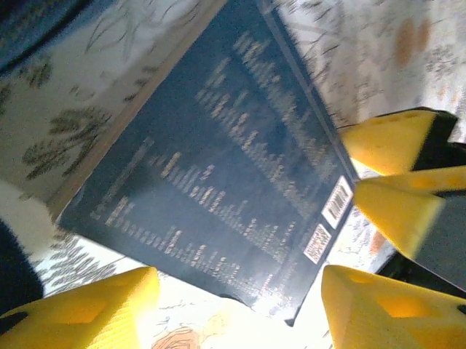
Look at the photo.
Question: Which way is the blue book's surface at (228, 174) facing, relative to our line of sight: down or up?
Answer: down

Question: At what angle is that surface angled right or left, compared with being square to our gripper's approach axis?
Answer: 40 degrees right

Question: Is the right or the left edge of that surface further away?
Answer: right

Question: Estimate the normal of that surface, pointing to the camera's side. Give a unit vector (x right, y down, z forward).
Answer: [0.63, 0.25, -0.74]

